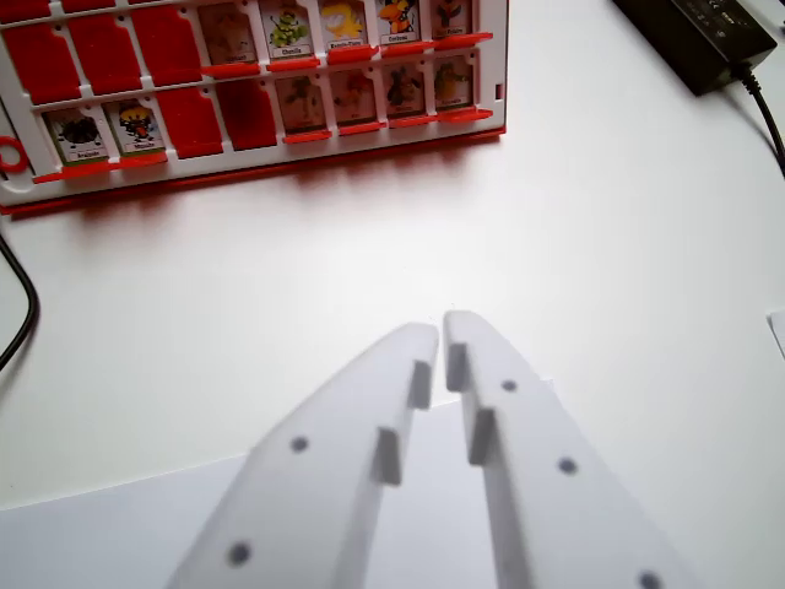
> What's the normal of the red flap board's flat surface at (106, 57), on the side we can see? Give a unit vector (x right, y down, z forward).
x=0.22, y=0.48, z=-0.85
